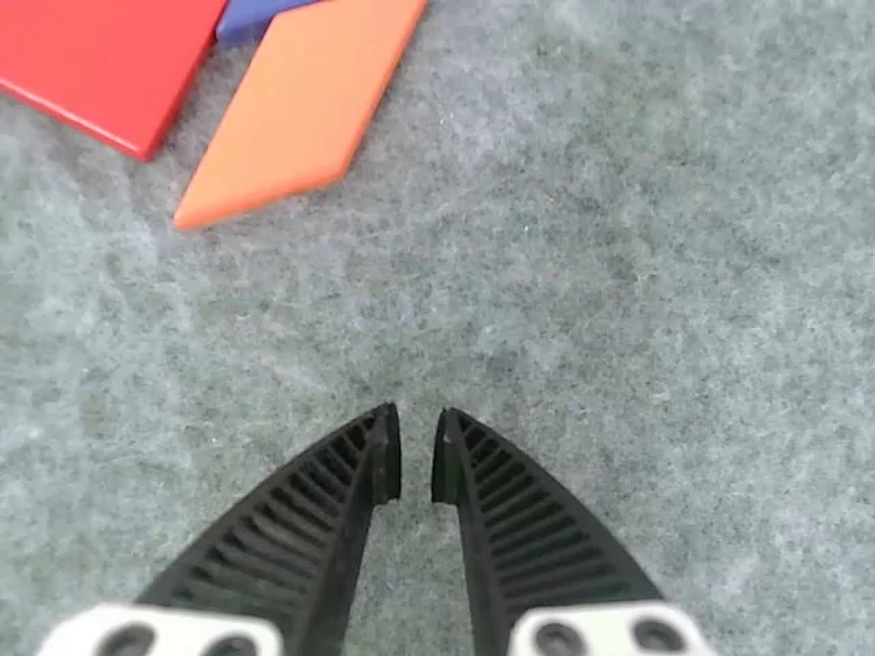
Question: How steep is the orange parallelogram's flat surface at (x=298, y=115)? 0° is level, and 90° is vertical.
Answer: 1 degree.

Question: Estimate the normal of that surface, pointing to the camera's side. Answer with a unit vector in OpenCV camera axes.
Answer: x=0.13, y=-0.03, z=-0.99

